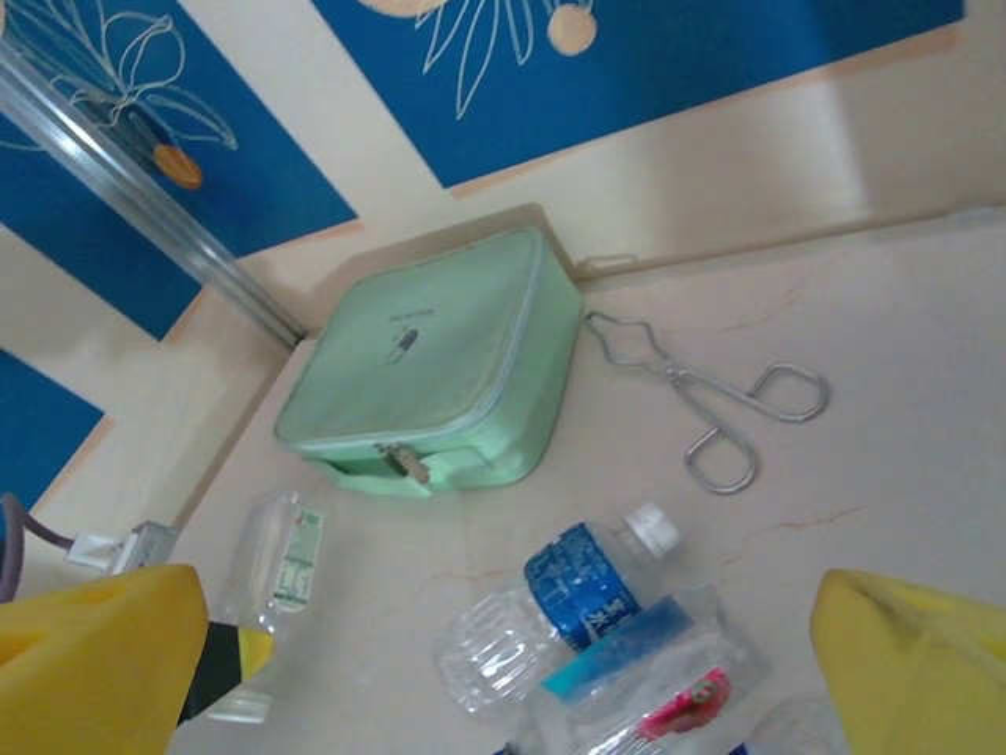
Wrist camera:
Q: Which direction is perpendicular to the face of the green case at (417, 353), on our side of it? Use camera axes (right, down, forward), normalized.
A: x=-0.51, y=-0.59, z=-0.62
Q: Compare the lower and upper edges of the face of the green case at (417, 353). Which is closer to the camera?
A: The lower edge
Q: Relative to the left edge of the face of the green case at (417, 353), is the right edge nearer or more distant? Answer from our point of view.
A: Nearer
